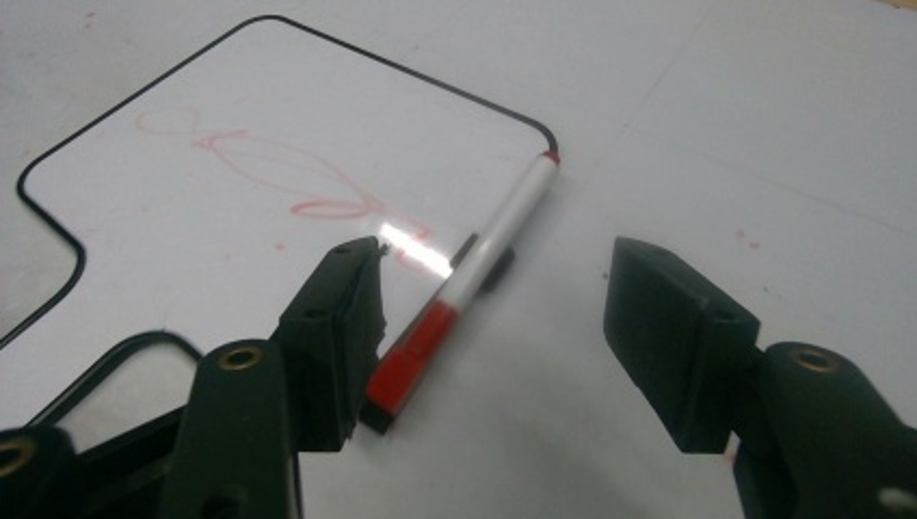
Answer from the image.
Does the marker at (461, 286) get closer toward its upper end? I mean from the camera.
no
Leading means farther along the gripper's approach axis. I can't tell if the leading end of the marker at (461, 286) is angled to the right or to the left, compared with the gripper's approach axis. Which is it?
right
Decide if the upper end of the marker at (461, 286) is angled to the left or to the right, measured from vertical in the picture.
right
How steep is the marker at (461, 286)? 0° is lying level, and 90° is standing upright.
3°
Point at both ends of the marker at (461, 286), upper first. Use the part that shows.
(554, 152) and (365, 423)
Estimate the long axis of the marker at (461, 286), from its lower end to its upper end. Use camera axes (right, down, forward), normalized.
x=0.52, y=-0.71, z=0.48
